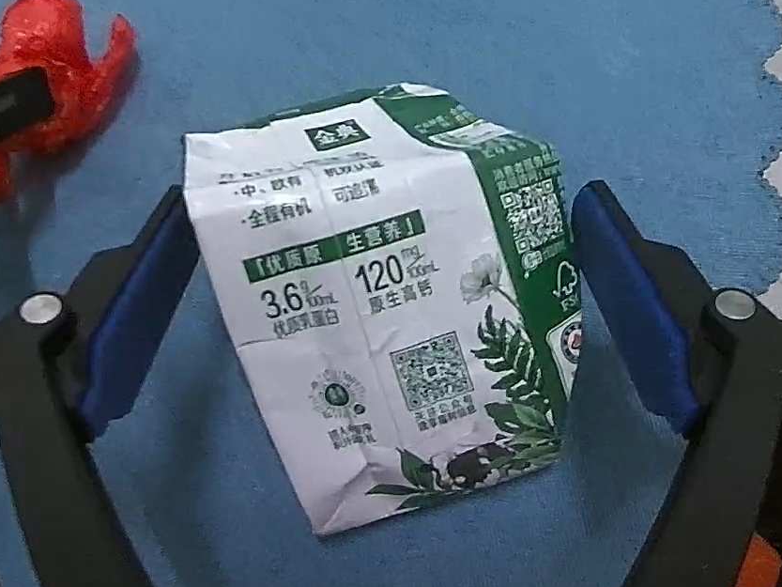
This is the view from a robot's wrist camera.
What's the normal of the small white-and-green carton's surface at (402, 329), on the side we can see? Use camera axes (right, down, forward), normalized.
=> [0.15, 0.17, -0.97]
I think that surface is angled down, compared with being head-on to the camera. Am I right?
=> Yes
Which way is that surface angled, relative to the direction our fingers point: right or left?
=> Right
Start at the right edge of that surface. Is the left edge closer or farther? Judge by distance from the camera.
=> Closer
